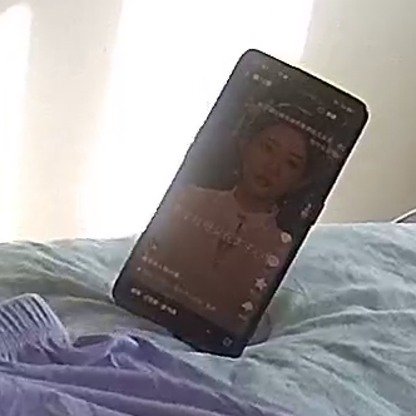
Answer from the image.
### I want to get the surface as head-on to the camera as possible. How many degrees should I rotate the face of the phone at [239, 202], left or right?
turn it 2 degrees right

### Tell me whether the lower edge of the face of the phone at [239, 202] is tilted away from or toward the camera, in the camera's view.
toward

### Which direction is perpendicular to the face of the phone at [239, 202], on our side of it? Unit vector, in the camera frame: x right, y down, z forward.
x=-0.07, y=-0.22, z=-0.97

